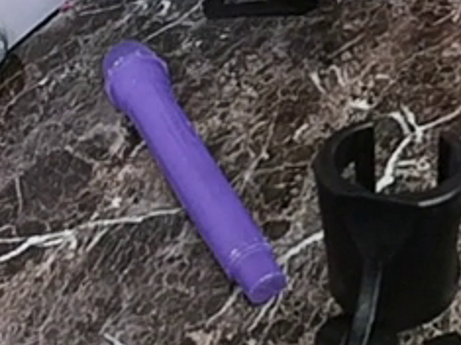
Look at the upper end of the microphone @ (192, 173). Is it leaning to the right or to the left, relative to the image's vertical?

Left

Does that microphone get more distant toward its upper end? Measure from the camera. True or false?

True

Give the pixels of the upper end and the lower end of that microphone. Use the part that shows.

(115, 46) and (273, 297)

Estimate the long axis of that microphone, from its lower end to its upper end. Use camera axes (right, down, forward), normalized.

(-0.46, -0.67, 0.59)

